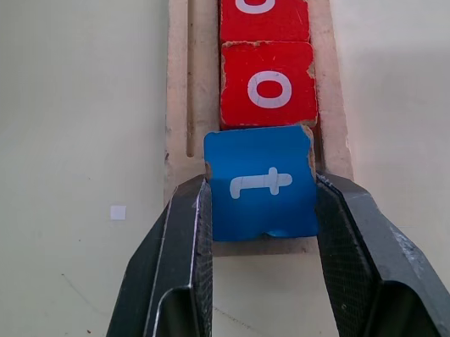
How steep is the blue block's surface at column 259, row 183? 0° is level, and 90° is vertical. 4°
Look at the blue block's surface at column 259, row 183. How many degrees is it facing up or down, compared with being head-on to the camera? up by 8°
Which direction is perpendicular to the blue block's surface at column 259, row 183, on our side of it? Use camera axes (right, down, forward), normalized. (-0.09, -0.18, -0.98)
